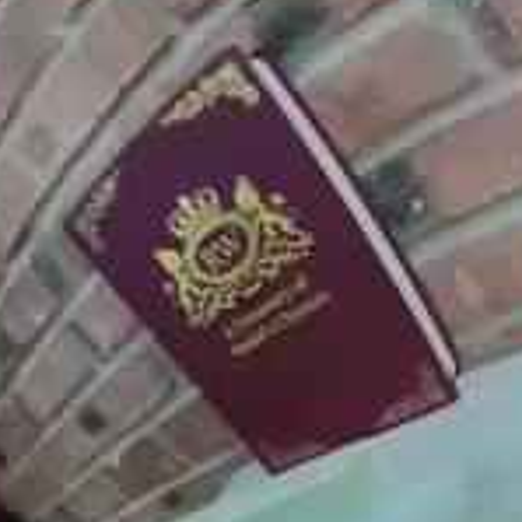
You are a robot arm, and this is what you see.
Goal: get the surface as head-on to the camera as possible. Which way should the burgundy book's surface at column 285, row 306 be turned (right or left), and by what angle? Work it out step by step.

Normal (right, down, forward): (-0.39, 0.28, -0.88)
Result: Turn it 23° right.

